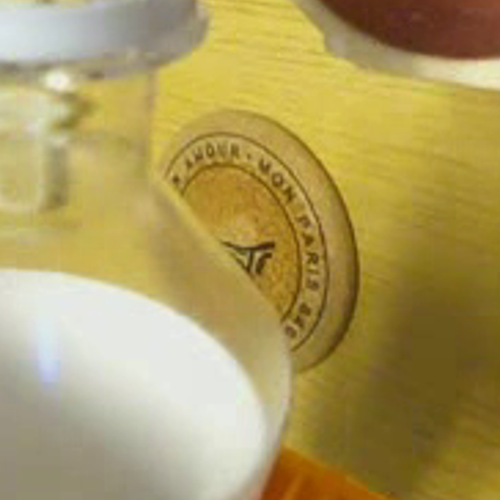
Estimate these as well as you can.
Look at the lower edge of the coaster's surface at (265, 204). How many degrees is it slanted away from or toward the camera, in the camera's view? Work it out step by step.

Normal (right, down, forward): (-0.69, 0.09, -0.71)
Result: away from the camera by 4°

